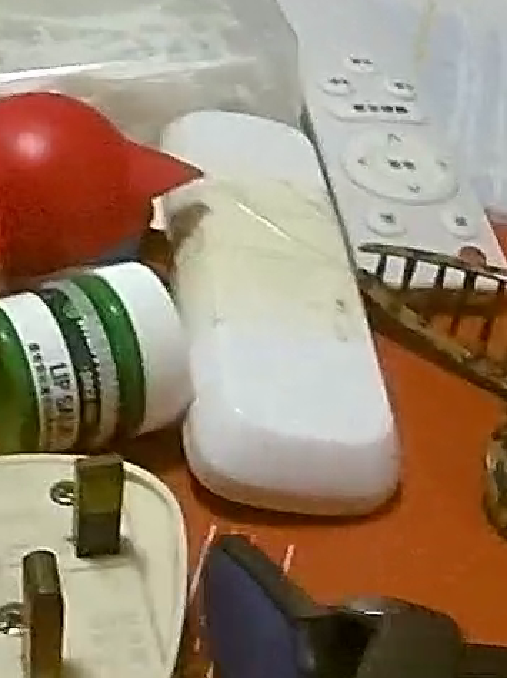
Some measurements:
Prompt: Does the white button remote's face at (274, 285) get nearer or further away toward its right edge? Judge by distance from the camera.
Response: further away

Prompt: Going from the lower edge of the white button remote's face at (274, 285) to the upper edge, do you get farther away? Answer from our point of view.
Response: yes

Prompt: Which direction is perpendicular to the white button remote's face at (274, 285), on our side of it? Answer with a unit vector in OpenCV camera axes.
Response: x=0.24, y=-0.73, z=-0.64

